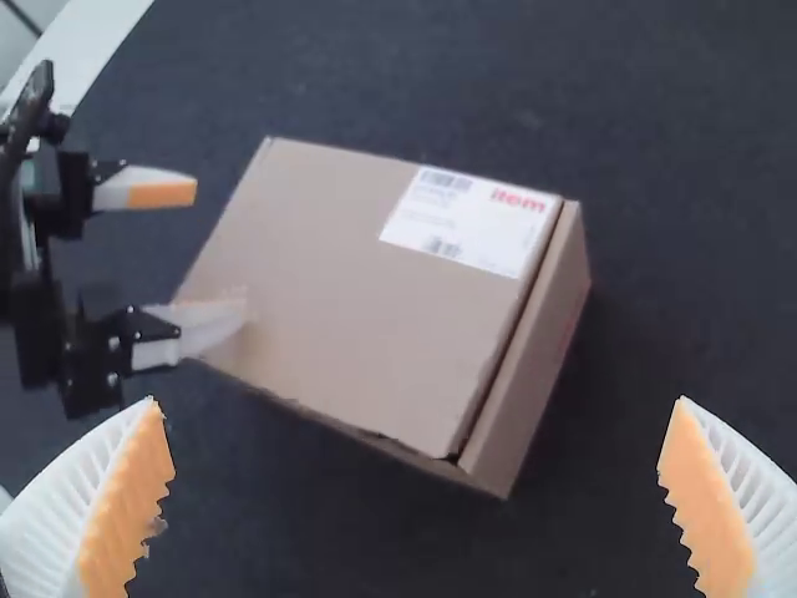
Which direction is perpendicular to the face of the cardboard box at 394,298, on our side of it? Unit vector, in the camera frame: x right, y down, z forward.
[-0.34, -0.40, -0.85]
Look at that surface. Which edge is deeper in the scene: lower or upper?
Upper.
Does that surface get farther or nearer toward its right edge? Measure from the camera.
Nearer.
